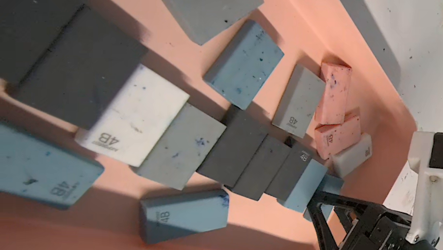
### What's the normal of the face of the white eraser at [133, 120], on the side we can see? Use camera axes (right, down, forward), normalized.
x=0.46, y=0.33, z=-0.83

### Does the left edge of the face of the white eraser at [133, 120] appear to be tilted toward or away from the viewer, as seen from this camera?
Toward the viewer.

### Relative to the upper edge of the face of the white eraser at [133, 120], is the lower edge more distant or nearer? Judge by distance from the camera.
More distant.

